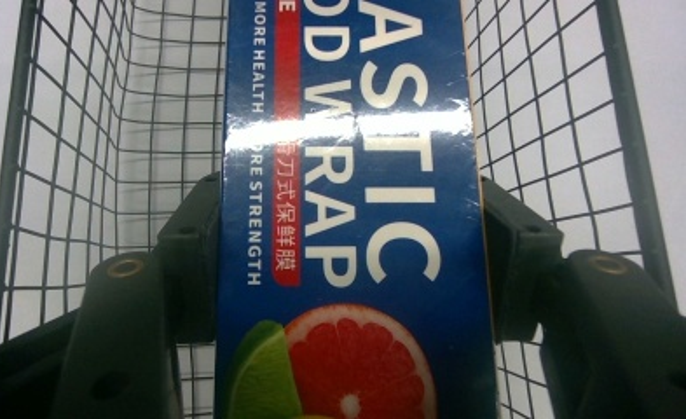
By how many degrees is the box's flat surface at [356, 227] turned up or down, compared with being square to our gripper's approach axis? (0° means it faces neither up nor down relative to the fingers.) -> 29 deg up
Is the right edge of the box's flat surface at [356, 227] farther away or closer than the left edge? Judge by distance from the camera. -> farther away
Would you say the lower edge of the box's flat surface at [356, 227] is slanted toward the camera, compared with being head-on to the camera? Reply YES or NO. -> YES
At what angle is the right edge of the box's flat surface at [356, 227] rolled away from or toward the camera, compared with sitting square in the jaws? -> 2 deg away
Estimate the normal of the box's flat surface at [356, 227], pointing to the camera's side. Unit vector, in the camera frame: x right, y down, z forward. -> [0.11, -0.20, -0.97]
